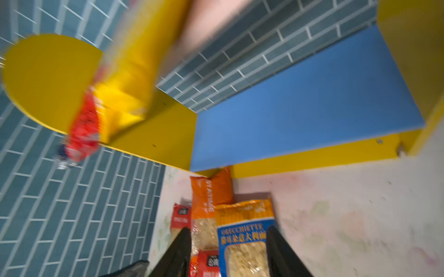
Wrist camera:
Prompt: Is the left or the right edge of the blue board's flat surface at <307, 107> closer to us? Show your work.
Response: Normal (right, down, forward): (-0.64, -0.36, -0.68)
Result: Right

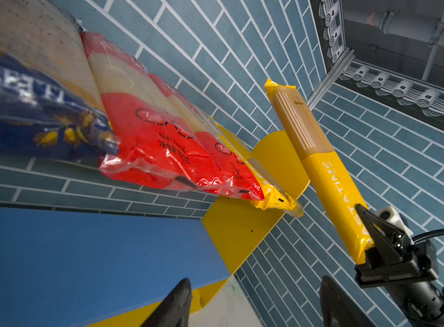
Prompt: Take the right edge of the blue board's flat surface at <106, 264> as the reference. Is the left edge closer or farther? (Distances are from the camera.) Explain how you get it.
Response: Normal (right, down, forward): (0.59, -0.76, -0.25)
Result: Closer

